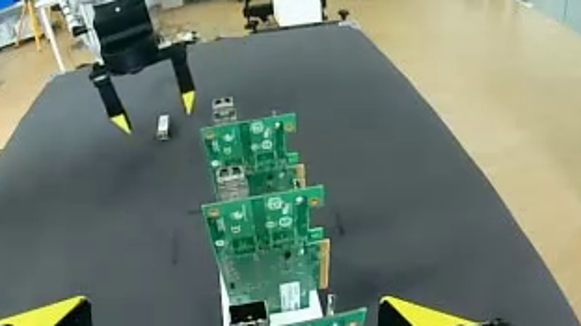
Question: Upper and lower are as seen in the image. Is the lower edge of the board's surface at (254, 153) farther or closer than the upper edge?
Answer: farther

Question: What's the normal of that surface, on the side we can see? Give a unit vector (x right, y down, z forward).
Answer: [0.16, 0.61, -0.78]

